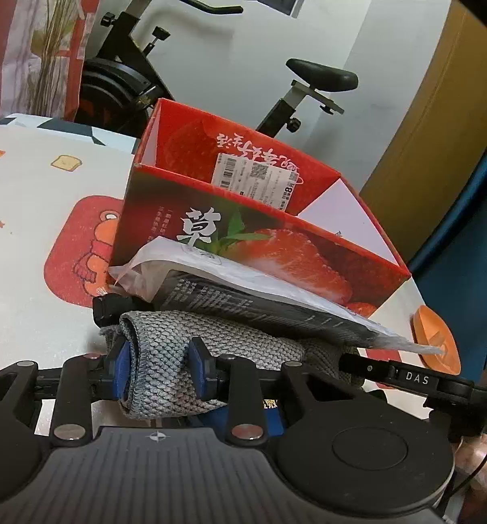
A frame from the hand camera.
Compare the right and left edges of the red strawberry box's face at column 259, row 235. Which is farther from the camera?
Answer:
the right edge
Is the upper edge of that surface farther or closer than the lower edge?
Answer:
closer
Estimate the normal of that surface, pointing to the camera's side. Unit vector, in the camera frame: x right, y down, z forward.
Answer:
x=0.12, y=0.67, z=-0.74
